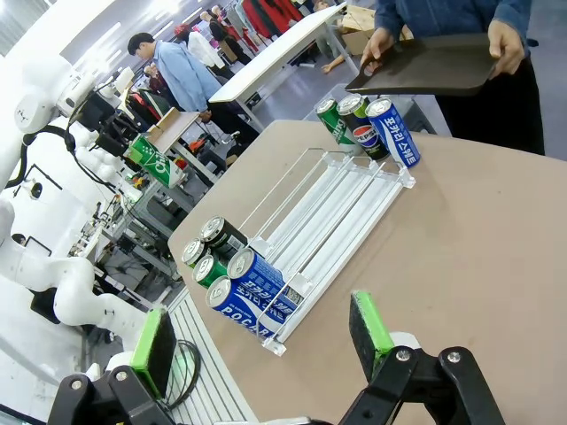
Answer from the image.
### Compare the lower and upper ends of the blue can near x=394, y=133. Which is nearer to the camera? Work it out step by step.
Ends: upper x=373, y=101; lower x=413, y=165
Axis, lower to upper (right, down, forward): x=-0.63, y=-0.66, z=-0.42
Result: The upper end.

